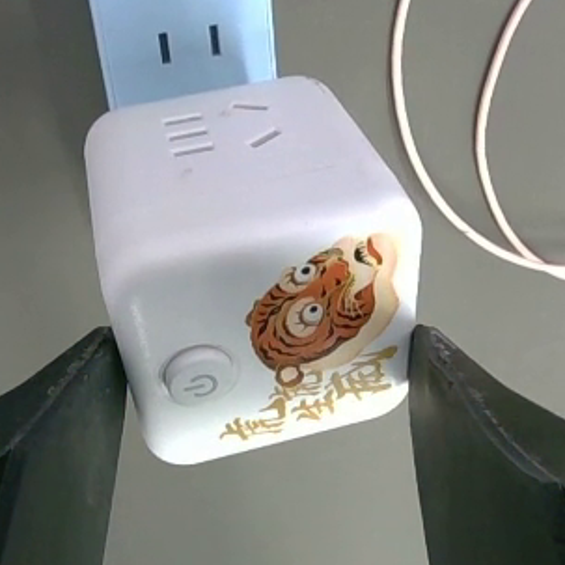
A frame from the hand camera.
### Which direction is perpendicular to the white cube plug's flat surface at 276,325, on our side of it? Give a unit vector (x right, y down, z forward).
[0.25, 0.55, -0.79]

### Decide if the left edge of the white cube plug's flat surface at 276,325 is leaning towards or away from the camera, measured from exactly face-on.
towards

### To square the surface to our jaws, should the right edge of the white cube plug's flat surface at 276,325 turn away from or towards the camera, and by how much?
turn it towards the camera by 14 degrees

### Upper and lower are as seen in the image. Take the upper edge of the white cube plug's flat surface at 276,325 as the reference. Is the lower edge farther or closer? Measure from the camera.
farther

